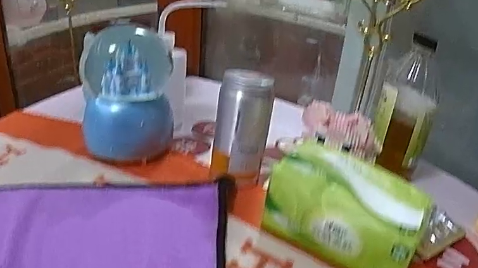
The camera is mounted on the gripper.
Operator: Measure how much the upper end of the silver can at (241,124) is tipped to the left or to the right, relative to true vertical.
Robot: 1 degree to the right
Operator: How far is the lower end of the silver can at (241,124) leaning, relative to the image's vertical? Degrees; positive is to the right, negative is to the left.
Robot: -8
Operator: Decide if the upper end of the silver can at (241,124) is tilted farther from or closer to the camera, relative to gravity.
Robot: Farther from the camera
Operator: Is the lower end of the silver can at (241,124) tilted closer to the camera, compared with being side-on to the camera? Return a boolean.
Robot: False
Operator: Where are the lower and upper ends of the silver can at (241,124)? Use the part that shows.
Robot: (233,179) and (249,70)
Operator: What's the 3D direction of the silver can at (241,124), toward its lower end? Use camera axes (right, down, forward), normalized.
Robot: x=-0.15, y=0.95, z=0.26
